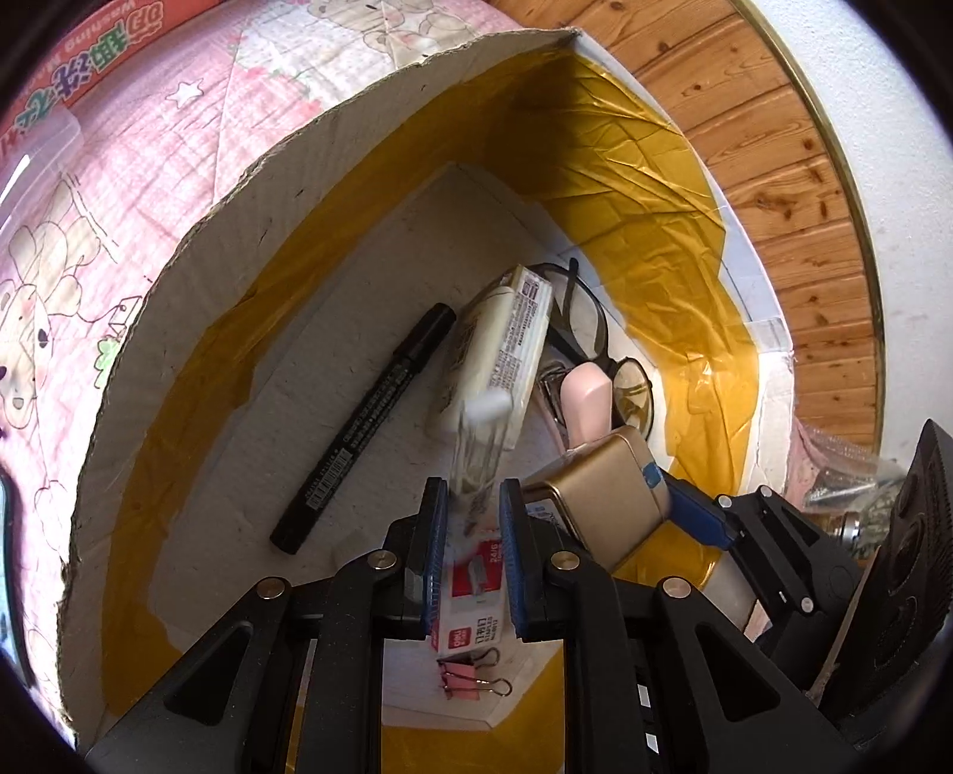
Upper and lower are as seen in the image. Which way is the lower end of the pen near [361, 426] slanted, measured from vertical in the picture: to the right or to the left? left
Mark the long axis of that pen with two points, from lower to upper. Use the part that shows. [280, 549] and [449, 306]
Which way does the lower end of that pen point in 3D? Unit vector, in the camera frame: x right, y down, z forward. [-0.51, 0.79, -0.34]
